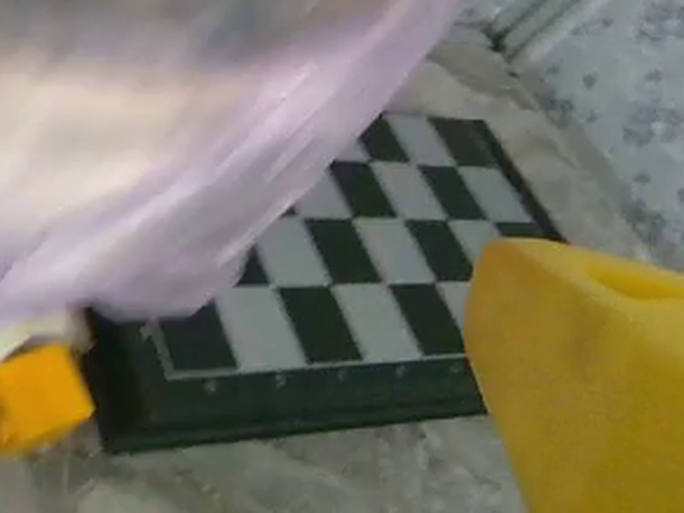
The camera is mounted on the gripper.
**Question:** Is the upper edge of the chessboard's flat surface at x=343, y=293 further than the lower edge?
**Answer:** Yes.

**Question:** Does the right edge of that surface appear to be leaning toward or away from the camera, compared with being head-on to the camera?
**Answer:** Away.

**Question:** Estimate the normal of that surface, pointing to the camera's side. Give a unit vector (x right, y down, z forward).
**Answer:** (0.61, -0.49, -0.62)

